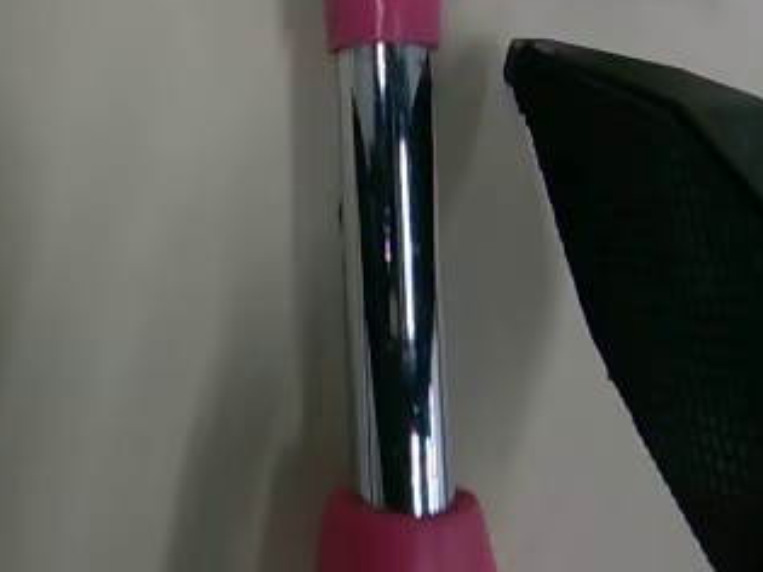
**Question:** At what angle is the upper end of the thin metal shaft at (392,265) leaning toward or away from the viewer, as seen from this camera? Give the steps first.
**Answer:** Ends: upper (383,44); lower (401,513)
Axis, lower to upper (right, down, forward): (0.00, -0.99, -0.10)
Result: Toward by 5 degrees

